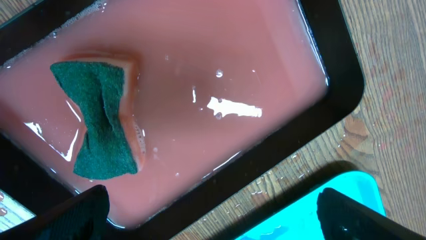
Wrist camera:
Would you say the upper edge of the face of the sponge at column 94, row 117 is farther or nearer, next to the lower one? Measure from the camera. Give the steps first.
Normal (right, down, forward): (0.00, 0.29, -0.96)
Result: Nearer.
